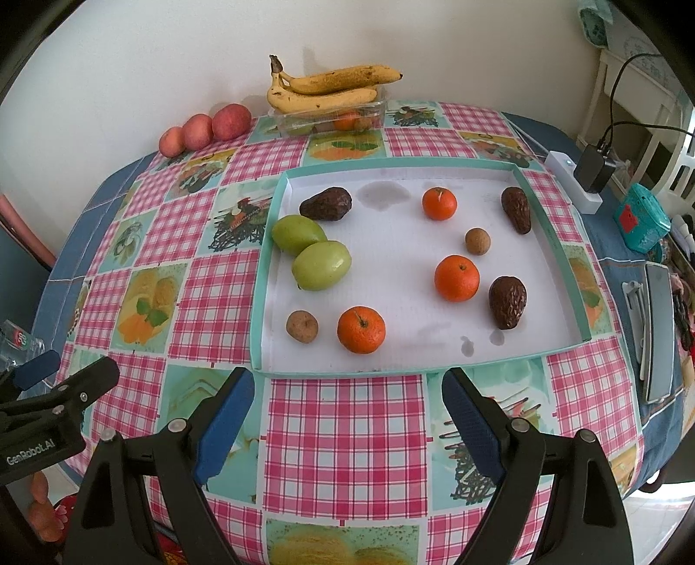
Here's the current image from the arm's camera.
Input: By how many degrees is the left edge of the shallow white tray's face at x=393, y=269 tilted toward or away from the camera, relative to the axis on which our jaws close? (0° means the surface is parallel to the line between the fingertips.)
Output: Away by 6 degrees
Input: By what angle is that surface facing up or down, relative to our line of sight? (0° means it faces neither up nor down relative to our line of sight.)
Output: Up by 32 degrees
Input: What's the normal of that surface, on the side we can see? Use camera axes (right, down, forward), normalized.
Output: x=-0.11, y=-0.48, z=-0.87
